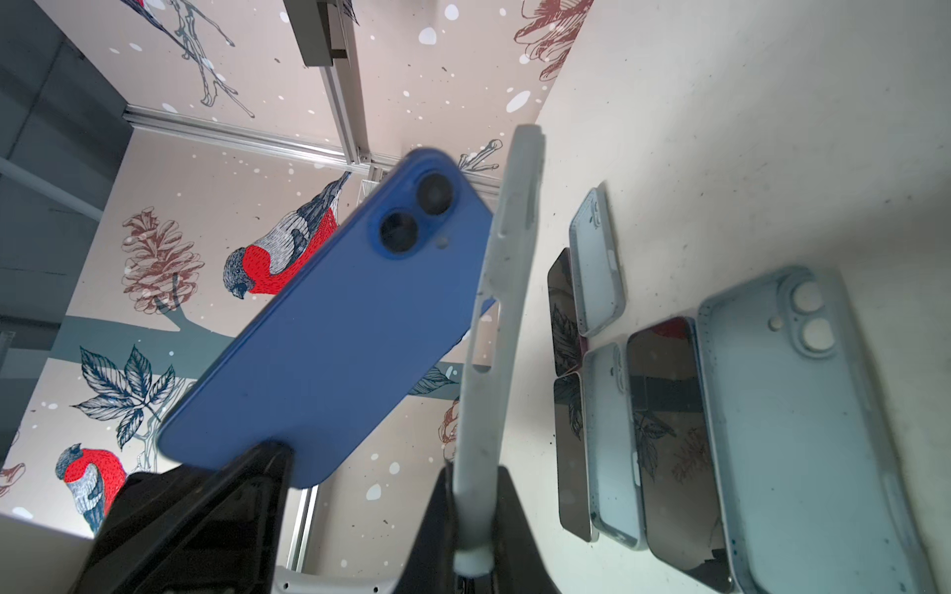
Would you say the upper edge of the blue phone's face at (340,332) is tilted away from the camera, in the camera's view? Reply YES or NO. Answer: NO
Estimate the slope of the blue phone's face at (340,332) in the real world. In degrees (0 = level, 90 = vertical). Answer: 73°
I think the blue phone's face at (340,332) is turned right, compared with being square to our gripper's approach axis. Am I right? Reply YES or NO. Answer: YES
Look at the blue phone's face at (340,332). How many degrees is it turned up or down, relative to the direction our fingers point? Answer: 1° down
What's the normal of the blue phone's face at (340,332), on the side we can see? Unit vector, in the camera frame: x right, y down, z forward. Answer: [0.36, 0.44, -0.82]
